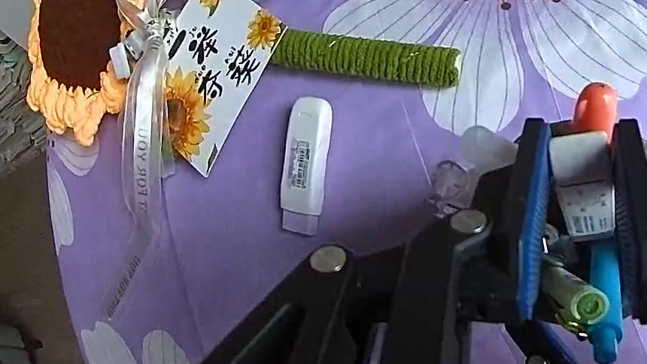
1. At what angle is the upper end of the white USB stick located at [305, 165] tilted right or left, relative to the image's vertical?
Right by 6°
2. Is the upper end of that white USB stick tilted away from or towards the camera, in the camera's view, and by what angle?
Away by 1°
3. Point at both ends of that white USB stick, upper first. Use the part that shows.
[315, 97] and [299, 234]
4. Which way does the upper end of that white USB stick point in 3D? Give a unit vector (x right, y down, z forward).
(0.14, -0.99, -0.01)
